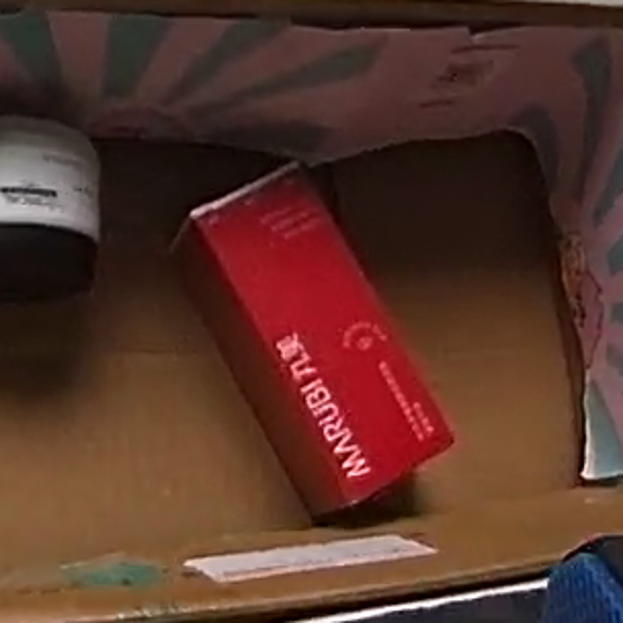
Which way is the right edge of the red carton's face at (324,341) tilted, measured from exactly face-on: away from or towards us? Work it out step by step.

Normal (right, down, forward): (0.27, -0.24, -0.93)
Result: Away from us

